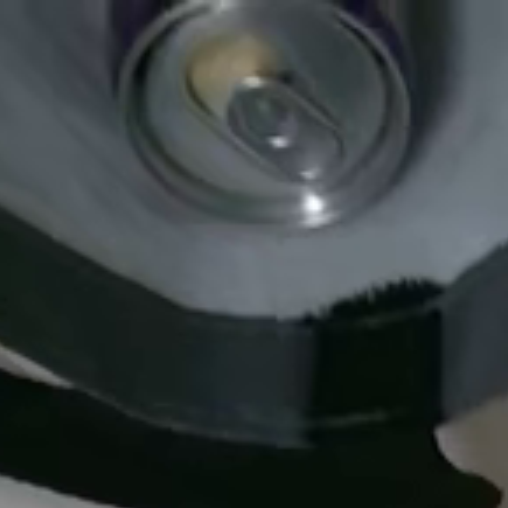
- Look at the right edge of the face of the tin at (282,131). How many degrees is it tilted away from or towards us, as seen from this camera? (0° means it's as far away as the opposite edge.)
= 6° away
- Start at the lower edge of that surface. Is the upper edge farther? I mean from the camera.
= No
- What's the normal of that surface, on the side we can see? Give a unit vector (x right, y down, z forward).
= x=0.08, y=0.61, z=-0.79
